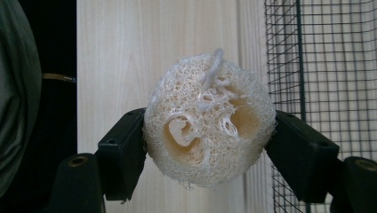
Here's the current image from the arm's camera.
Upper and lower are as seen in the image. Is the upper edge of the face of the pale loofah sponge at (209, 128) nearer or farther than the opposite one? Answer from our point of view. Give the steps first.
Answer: Normal (right, down, forward): (0.02, 0.15, -0.99)
Result: Nearer.
